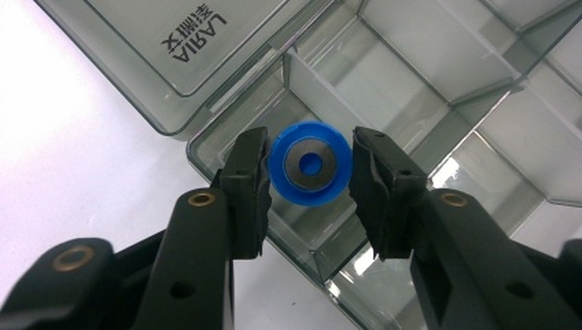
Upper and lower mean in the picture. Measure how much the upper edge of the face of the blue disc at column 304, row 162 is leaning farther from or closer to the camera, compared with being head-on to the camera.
8° closer
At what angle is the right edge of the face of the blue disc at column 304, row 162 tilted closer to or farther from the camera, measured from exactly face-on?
3° farther
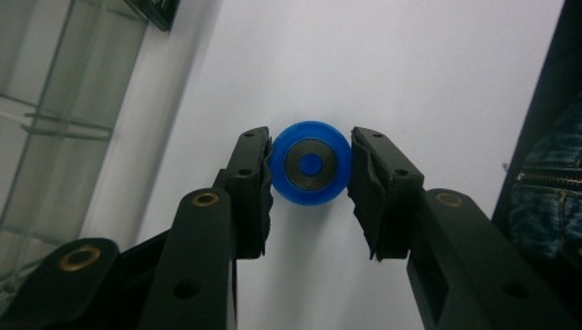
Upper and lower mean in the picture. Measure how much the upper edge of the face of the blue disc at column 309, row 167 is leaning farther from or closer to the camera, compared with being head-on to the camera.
15° closer
